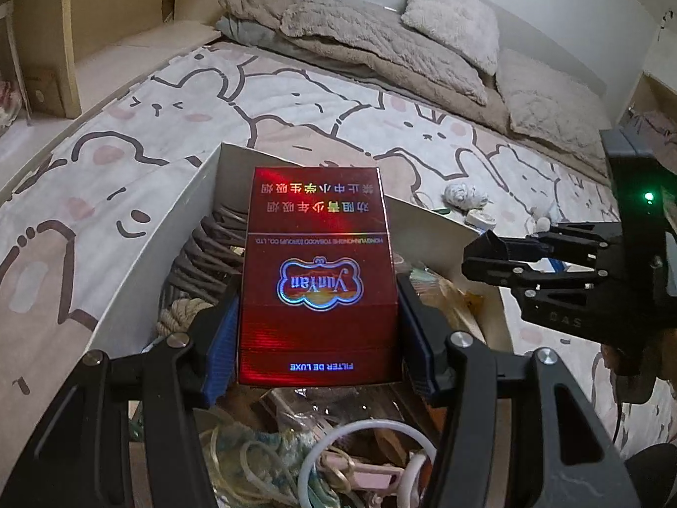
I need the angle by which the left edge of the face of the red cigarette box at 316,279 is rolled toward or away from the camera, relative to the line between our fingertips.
1° toward the camera.
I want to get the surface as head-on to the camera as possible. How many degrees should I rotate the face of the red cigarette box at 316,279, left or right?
Turn it 1° left.
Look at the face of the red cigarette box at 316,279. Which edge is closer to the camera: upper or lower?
The lower edge.
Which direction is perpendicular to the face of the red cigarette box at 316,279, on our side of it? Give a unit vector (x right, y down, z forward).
(0.09, -0.35, -0.93)
